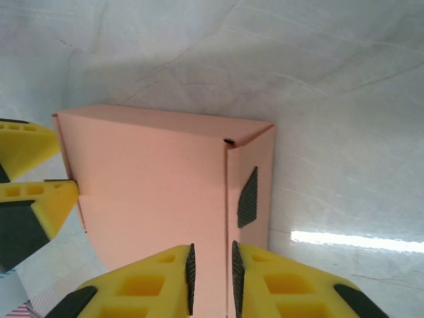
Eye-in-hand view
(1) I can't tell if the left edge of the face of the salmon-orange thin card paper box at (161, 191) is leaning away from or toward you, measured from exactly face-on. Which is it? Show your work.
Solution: Normal (right, down, forward): (-0.55, 0.30, -0.78)
Result: Away
